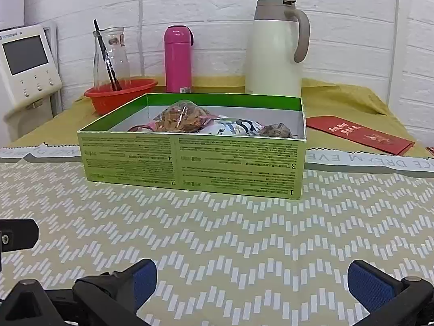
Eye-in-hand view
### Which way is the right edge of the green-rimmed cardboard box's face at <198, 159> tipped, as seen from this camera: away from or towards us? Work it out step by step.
Normal (right, down, forward): (-0.23, 0.43, -0.87)
Result: Towards.

